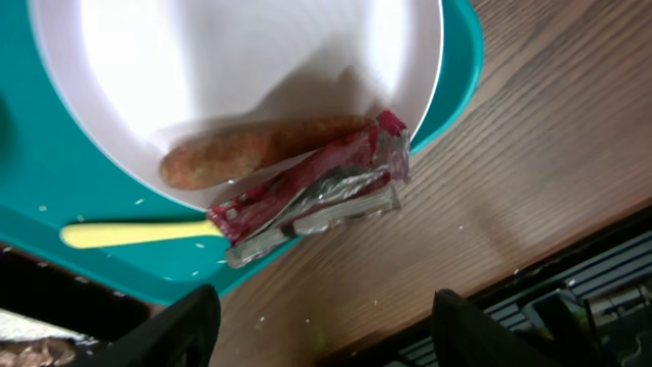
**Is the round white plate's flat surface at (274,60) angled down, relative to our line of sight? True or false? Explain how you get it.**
Normal (right, down, forward): [0.08, 0.59, -0.81]
Result: True.

